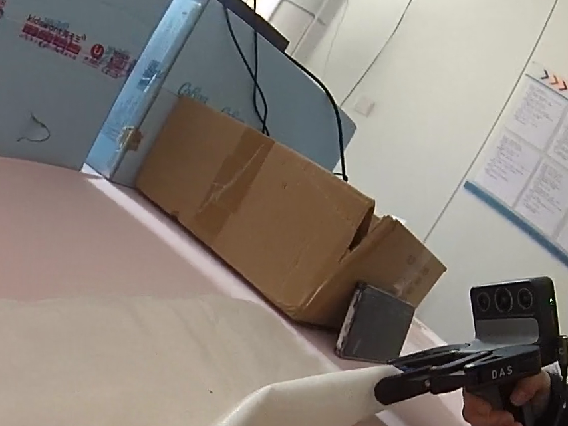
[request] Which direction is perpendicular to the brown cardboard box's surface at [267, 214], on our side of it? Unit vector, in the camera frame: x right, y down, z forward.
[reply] (-0.53, -0.23, -0.82)
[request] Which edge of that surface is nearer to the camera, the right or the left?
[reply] The right edge.
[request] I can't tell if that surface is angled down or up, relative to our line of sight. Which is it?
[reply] Up.
